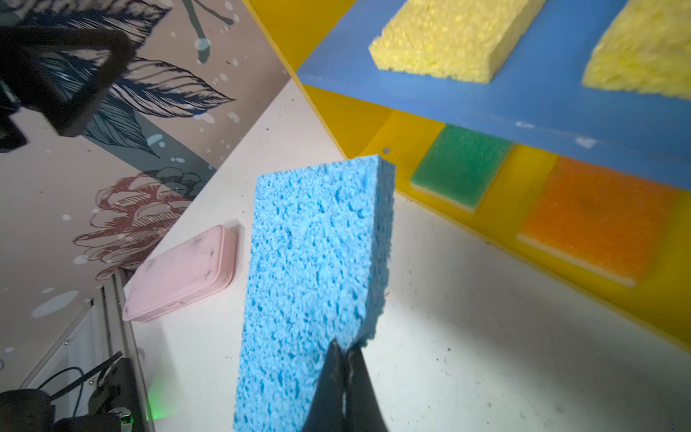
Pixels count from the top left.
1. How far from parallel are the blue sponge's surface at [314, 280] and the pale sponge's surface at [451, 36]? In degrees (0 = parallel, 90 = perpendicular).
19°.
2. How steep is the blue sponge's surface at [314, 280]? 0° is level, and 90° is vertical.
20°.
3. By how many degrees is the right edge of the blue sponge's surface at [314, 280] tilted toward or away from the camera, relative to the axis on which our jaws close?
36° toward.
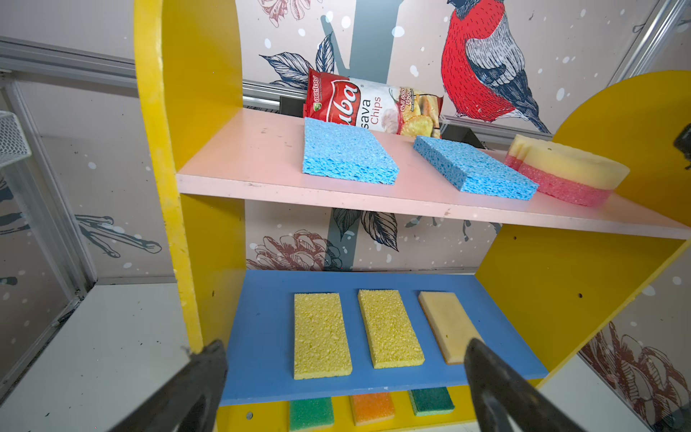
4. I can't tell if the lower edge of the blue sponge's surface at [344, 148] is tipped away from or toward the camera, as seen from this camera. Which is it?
Toward.
